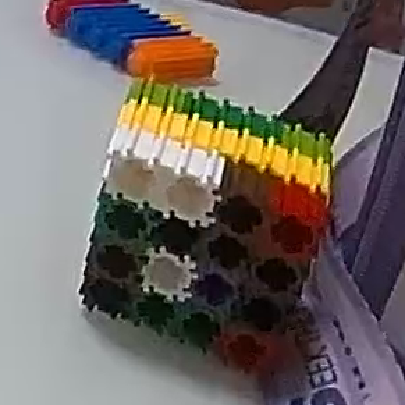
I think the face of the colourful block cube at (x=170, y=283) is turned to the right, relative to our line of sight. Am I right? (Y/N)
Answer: N
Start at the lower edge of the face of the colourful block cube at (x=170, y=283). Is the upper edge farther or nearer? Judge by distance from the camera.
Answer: nearer
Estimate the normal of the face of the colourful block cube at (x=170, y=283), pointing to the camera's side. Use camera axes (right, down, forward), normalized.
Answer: [-0.18, 0.61, -0.77]
